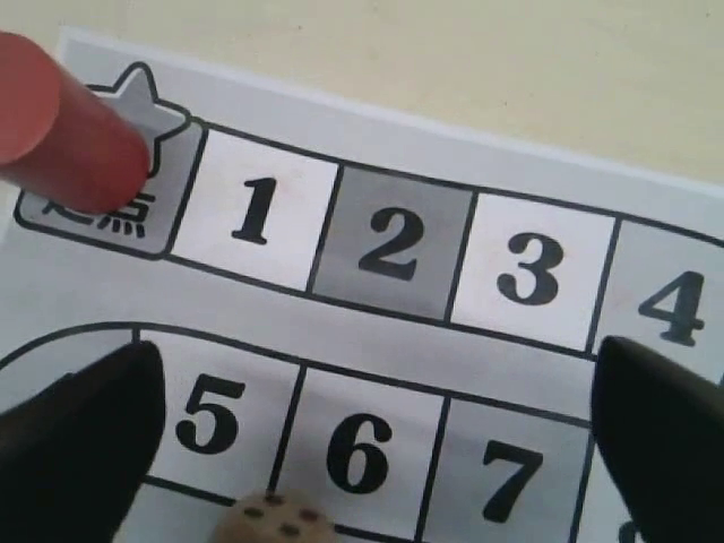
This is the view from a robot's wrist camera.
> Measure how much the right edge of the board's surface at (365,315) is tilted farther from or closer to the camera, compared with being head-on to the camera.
1° farther from the camera
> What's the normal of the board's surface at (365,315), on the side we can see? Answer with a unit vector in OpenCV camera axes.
x=0.00, y=-0.11, z=-0.99
